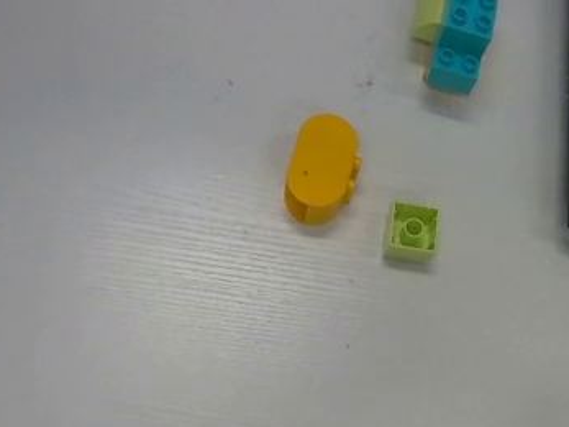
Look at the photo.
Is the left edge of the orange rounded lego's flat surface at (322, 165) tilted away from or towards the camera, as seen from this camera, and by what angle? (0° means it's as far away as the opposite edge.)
Towards the camera by 6°

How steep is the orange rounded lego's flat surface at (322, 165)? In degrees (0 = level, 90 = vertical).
2°

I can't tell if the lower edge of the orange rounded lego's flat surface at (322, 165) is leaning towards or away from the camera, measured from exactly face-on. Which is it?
Towards the camera

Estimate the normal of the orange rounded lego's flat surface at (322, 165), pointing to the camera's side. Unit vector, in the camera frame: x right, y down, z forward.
x=0.04, y=-0.34, z=-0.94

